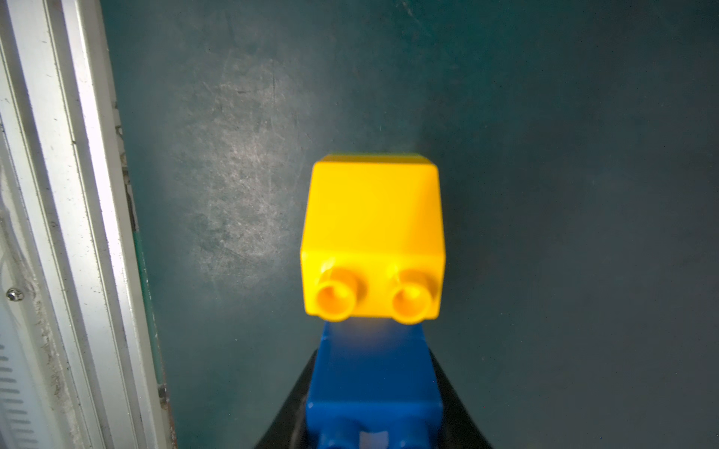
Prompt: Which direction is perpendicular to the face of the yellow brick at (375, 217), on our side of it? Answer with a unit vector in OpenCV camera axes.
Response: [-0.02, -0.46, -0.89]

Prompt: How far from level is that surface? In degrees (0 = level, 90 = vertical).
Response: 46°

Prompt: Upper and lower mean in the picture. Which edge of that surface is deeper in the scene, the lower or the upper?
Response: upper

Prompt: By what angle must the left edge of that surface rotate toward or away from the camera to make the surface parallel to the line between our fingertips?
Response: turn it 1° toward the camera

